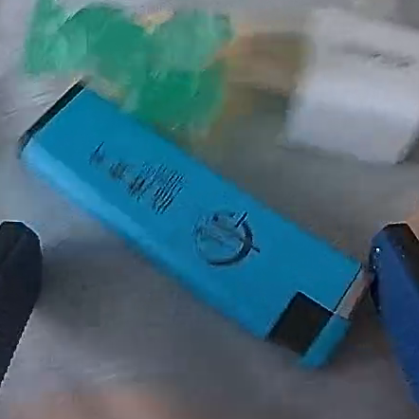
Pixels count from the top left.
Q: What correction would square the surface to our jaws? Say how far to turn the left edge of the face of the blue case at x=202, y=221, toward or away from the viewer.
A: Turn it 3° away from the viewer.
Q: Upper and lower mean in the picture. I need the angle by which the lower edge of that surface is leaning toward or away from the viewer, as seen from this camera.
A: 18° toward.
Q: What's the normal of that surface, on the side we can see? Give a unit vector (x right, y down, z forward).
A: [0.07, -0.34, -0.94]
